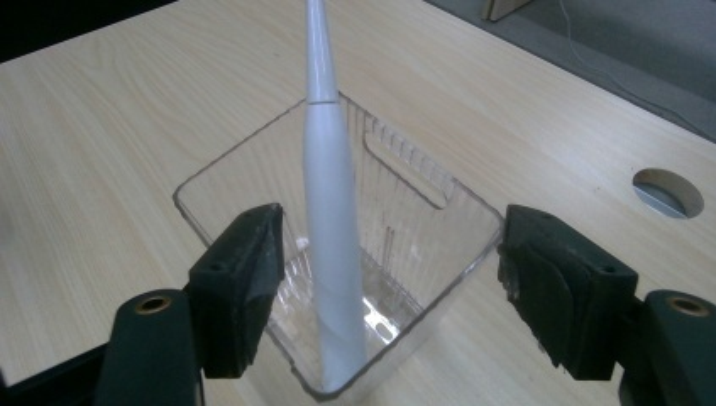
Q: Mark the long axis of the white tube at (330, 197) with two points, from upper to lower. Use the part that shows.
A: (315, 0) and (344, 389)
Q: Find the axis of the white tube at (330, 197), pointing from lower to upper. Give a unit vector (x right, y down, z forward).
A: (-0.07, -0.99, -0.07)
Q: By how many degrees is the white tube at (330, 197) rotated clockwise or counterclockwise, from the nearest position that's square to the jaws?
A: Counterclockwise by 4°.
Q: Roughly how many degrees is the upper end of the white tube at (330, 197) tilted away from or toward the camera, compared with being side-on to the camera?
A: Toward by 4°.
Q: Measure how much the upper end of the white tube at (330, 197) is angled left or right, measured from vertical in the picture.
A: Left by 4°.
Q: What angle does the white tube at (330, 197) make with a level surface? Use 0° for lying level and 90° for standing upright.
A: 39°.
